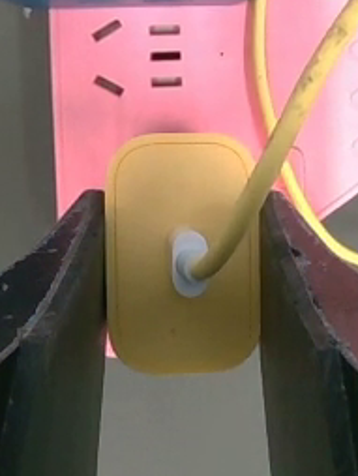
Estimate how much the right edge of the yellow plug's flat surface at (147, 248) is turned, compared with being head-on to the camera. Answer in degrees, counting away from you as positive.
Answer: 1
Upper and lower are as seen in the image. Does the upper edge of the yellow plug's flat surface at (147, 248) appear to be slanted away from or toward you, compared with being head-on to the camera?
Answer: toward
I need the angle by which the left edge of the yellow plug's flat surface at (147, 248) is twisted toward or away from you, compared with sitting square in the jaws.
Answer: toward by 5°
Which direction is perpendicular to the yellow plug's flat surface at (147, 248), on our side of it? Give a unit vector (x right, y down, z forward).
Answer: (0.06, 0.17, -0.98)
